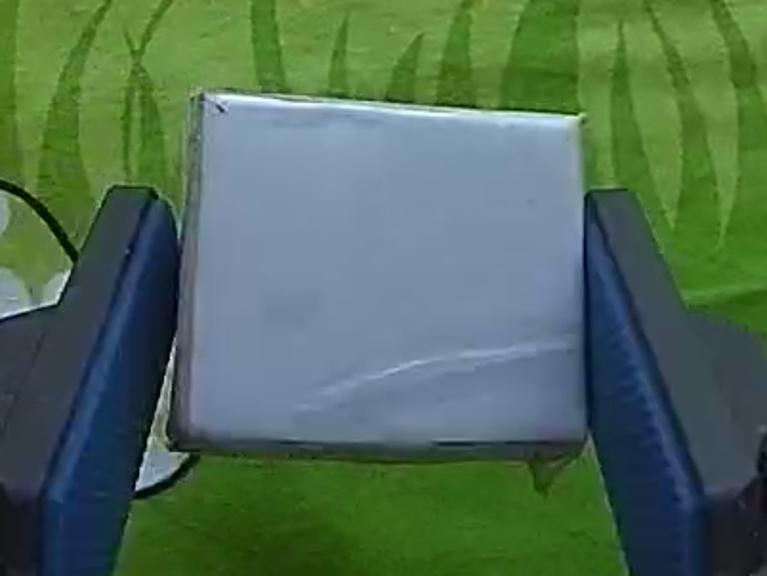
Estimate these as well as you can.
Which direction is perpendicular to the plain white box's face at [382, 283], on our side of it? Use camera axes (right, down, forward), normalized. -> x=0.17, y=-0.13, z=-0.98
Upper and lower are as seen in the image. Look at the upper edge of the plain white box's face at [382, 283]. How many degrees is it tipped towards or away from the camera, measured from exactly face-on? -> away from the camera by 8°
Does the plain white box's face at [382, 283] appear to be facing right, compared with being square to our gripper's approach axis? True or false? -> true
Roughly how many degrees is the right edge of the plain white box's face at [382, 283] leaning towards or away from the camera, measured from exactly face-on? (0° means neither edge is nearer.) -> away from the camera by 10°
